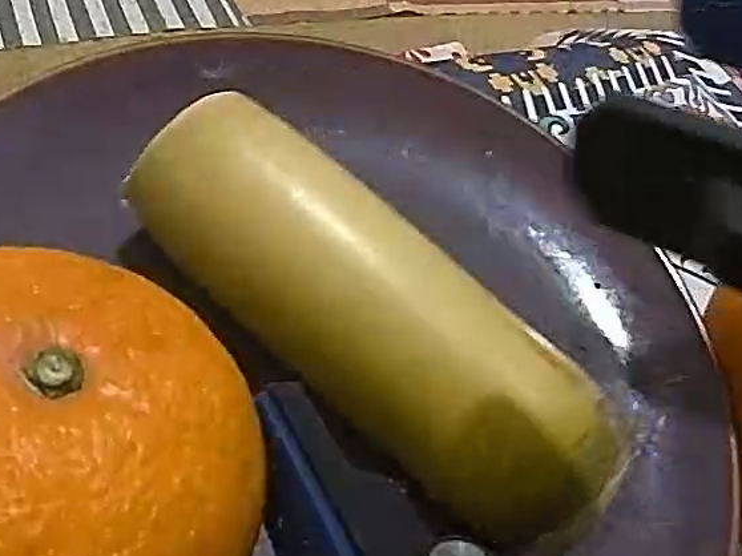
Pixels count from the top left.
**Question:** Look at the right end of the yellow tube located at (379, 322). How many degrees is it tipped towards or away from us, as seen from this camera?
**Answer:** towards us by 7°

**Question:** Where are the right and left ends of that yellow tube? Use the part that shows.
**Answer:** (585, 519) and (161, 130)

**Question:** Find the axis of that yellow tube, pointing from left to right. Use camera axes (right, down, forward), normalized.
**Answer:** [0.75, 0.65, -0.15]

